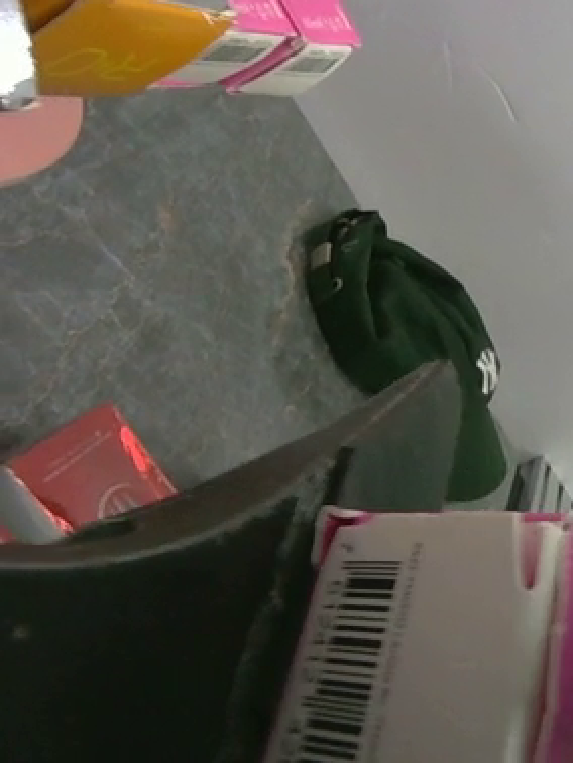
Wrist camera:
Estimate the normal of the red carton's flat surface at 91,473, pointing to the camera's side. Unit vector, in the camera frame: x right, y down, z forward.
x=0.76, y=-0.36, z=-0.53
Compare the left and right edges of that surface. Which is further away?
The right edge
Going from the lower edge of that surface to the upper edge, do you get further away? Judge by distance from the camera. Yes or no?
Yes
